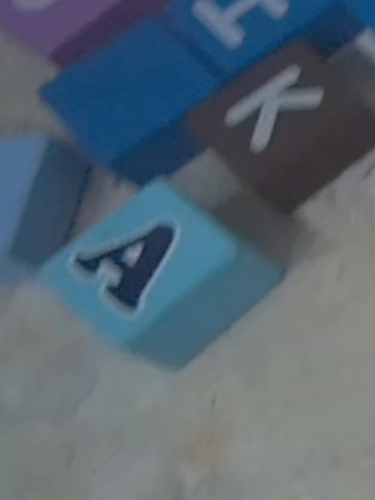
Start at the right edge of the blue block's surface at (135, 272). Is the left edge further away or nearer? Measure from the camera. Further away
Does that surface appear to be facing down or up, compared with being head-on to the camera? Up
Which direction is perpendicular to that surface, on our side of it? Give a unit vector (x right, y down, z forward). (-0.52, -0.36, -0.77)
